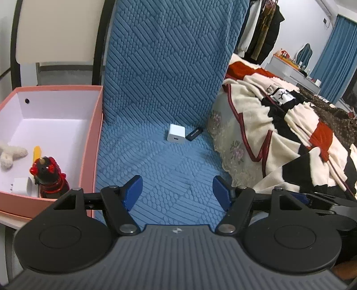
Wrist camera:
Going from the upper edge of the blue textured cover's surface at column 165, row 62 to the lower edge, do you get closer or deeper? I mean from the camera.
deeper

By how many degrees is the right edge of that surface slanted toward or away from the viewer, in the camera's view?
away by 11°

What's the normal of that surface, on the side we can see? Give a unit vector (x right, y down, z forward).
[0.25, 0.63, -0.74]

